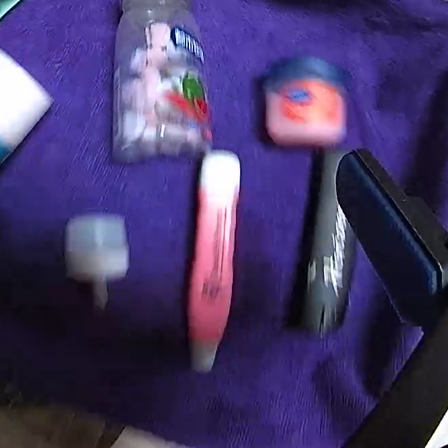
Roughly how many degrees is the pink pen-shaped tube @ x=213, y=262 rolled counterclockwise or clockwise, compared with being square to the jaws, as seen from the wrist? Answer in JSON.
{"direction": "CW", "degrees": 6}
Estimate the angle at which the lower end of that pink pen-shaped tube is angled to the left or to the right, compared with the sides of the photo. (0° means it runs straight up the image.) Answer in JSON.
{"direction": "left", "degrees": 4}
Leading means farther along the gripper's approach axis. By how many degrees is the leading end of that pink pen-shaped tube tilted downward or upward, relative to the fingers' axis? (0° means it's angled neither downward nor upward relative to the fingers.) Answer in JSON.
{"direction": "up", "degrees": 48}
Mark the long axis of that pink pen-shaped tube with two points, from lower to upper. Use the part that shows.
x=203, y=371 and x=219, y=151
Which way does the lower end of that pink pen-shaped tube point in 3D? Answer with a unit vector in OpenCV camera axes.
x=-0.04, y=1.00, z=-0.02
